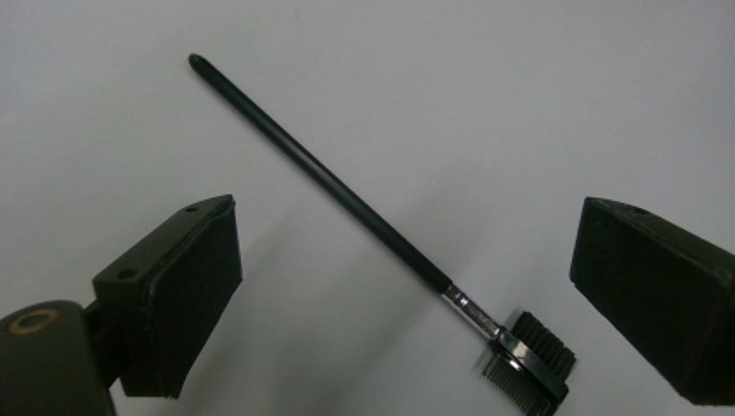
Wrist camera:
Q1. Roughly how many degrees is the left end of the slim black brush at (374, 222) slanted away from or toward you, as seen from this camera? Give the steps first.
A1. Ends: left (191, 56); right (566, 397)
Axis, right to left (right, down, forward): x=-0.74, y=-0.67, z=0.05
Result: Away by 1°

